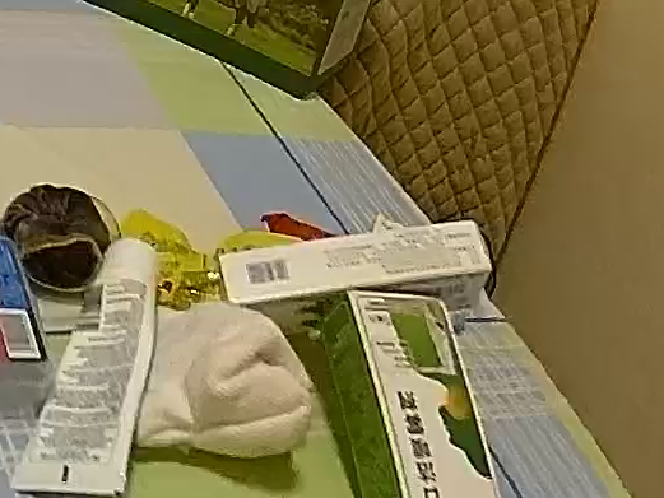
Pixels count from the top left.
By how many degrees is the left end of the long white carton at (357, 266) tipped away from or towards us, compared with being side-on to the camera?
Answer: 13° towards us.
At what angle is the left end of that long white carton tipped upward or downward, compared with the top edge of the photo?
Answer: 6° downward.
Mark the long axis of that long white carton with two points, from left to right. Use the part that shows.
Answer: (222, 283) and (490, 252)
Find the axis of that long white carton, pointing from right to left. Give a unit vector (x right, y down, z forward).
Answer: (-0.97, 0.14, -0.20)
